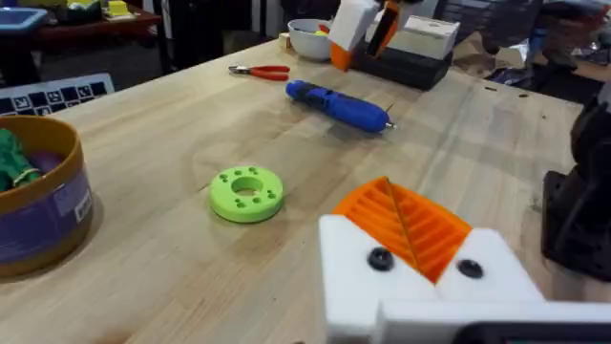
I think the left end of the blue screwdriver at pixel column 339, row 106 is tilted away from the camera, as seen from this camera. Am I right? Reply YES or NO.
YES
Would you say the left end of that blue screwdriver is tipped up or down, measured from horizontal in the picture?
up
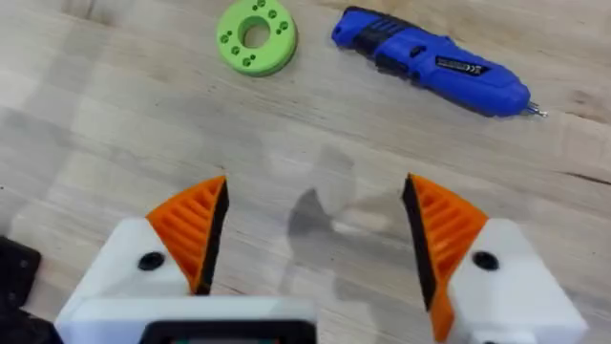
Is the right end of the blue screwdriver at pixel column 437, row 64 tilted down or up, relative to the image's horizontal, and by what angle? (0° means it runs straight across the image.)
down by 27 degrees
